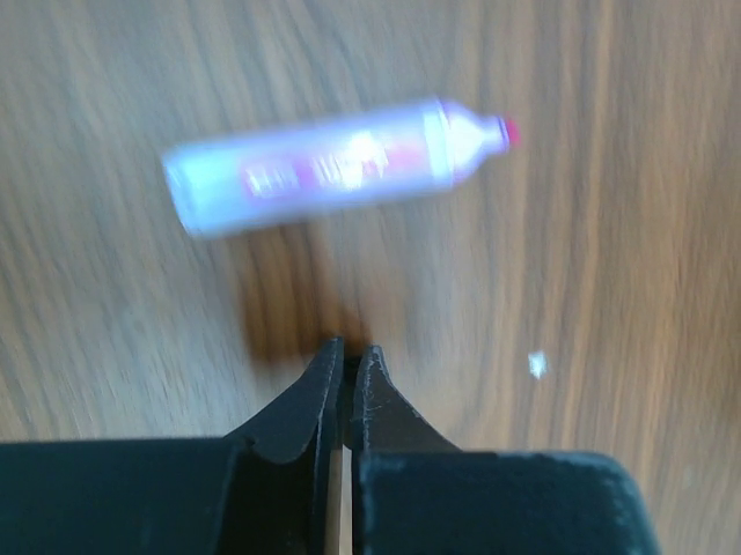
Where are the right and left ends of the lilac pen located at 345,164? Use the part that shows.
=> 515,129 and 173,200
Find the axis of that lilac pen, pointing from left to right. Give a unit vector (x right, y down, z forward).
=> [0.95, -0.25, 0.17]
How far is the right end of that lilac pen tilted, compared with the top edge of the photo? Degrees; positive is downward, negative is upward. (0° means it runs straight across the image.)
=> -12
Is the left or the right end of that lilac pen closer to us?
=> left
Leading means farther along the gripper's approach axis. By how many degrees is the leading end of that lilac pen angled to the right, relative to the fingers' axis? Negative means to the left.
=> 73
